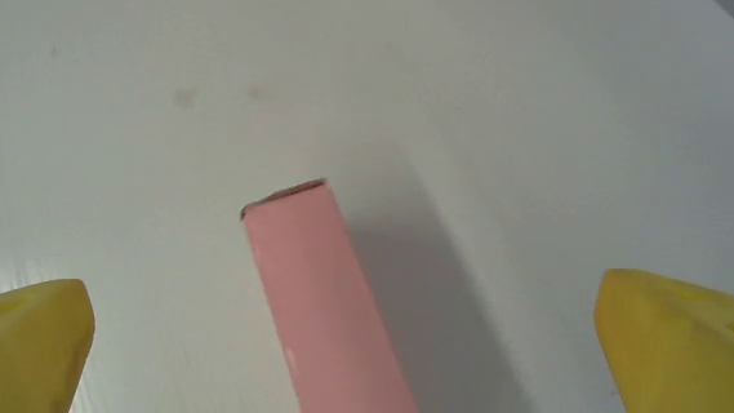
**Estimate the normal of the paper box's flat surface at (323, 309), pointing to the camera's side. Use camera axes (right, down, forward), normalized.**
x=0.06, y=-0.23, z=-0.97

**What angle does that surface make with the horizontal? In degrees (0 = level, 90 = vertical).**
3 degrees

